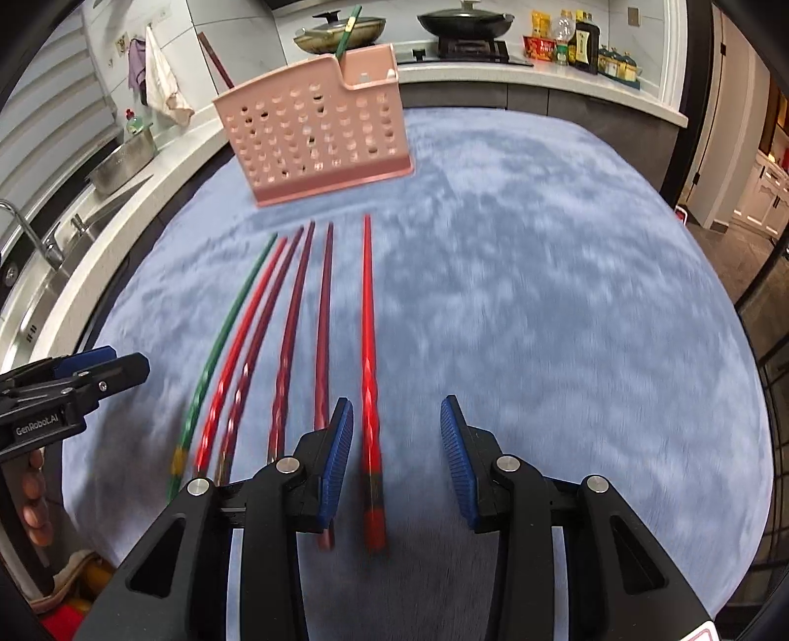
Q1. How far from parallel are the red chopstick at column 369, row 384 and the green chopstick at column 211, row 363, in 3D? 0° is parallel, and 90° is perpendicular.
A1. 12°

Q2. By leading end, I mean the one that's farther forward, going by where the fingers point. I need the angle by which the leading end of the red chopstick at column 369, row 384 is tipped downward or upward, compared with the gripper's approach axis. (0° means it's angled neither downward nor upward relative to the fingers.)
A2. Up by 41°

